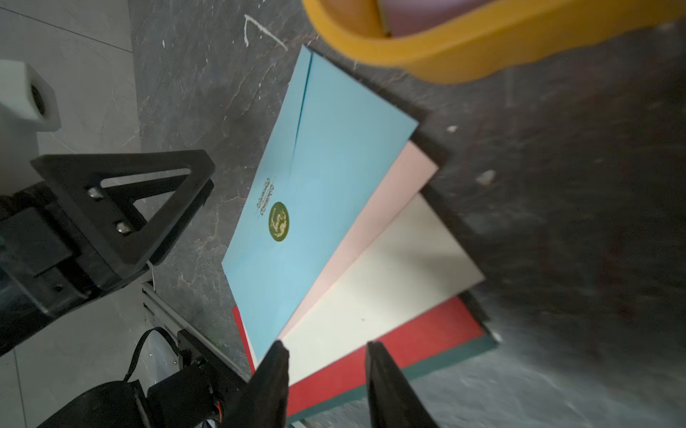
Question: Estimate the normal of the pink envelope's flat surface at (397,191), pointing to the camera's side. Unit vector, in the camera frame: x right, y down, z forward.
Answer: (-0.58, 0.16, -0.80)

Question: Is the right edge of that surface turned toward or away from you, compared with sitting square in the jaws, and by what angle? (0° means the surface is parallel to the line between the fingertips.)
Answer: 38 degrees toward me

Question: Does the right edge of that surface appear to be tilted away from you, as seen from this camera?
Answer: no

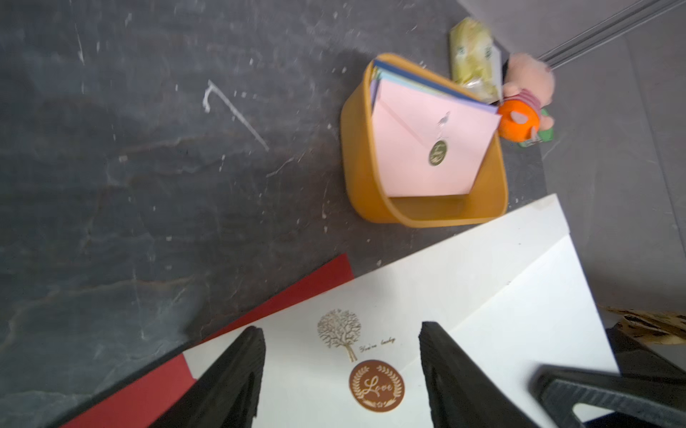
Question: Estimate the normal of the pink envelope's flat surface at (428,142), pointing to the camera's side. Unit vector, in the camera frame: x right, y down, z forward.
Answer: (0.49, 0.44, -0.75)

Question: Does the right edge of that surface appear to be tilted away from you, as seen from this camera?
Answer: yes

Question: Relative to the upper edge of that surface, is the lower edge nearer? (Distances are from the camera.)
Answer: no

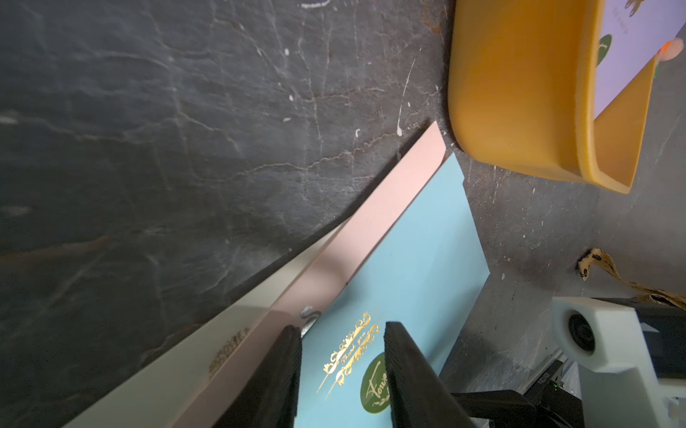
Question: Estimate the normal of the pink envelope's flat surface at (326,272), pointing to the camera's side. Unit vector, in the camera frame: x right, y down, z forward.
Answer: (0.58, 0.14, -0.80)

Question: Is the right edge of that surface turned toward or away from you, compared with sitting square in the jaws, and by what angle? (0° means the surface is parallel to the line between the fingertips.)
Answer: 35 degrees away from me

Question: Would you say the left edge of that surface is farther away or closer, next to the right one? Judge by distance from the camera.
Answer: closer

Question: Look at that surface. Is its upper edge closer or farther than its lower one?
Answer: closer

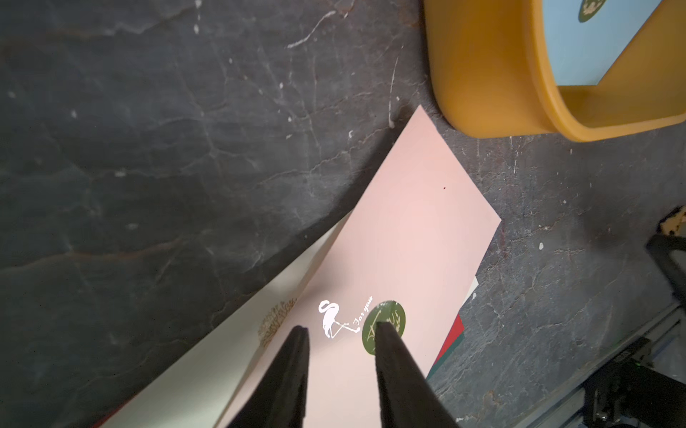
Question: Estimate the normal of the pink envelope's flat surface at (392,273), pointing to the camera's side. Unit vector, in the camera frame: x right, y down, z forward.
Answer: (0.45, 0.08, -0.89)

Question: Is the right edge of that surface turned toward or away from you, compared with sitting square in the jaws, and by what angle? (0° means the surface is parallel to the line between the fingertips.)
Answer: 27 degrees away from me

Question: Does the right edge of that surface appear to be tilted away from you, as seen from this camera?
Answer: yes

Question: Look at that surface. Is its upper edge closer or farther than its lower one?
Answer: closer

